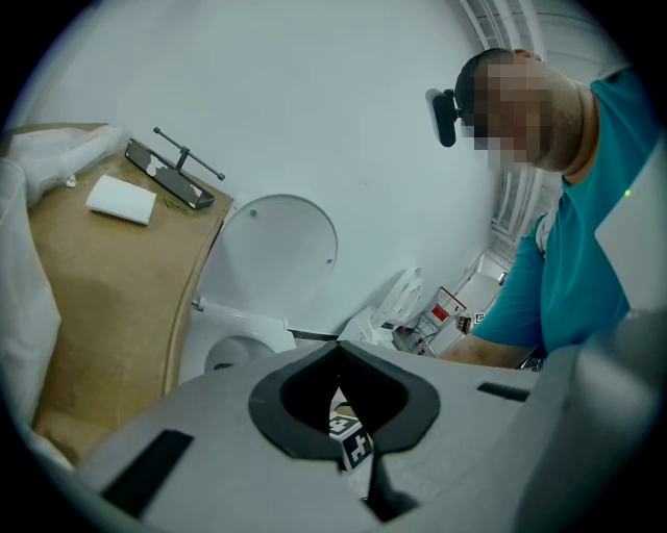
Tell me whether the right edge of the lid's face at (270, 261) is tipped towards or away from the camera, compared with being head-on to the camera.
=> away from the camera
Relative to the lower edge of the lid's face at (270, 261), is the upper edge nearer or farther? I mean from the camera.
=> nearer
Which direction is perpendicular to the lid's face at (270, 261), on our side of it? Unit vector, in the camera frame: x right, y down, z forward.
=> [0.47, 0.49, -0.73]
